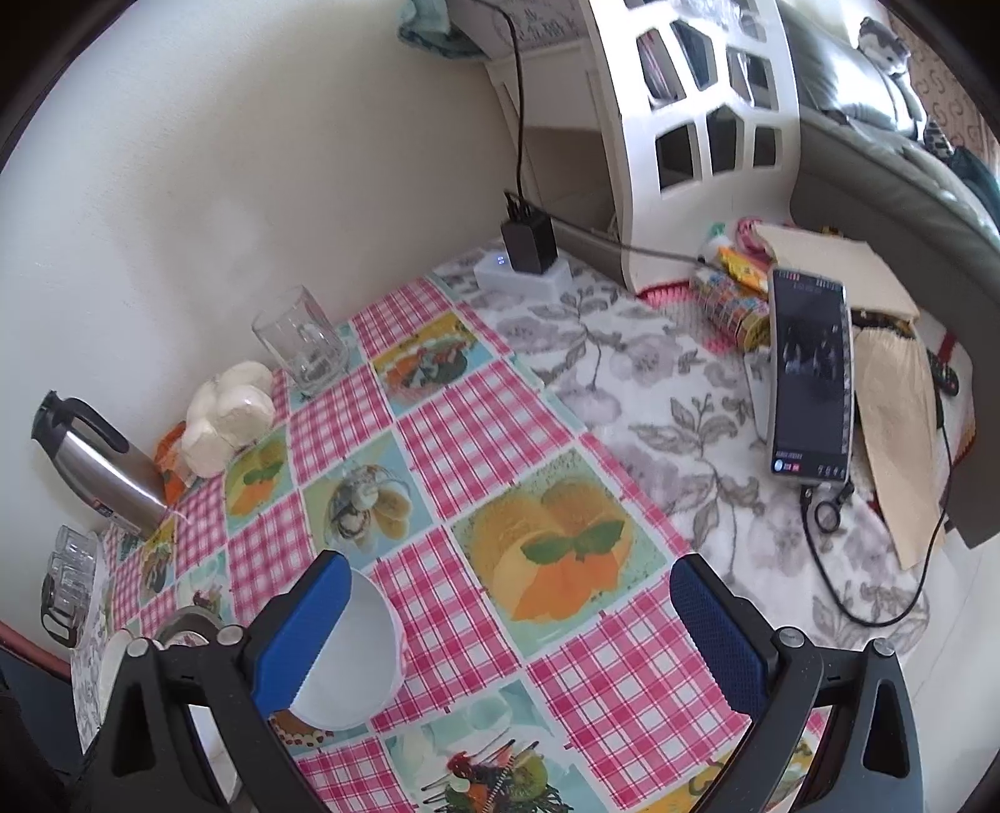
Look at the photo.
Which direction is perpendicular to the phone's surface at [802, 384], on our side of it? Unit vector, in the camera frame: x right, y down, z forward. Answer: [-0.36, -0.07, -0.93]
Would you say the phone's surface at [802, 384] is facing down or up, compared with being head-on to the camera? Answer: Up
